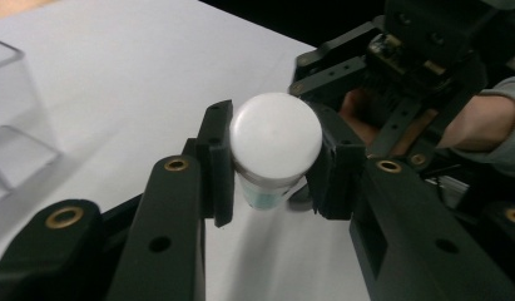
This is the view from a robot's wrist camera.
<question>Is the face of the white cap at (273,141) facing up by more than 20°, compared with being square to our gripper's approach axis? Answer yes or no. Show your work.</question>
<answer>Normal (right, down, forward): x=0.01, y=-0.29, z=-0.96
Fingers: x=-0.03, y=-0.30, z=0.95
Result: yes</answer>
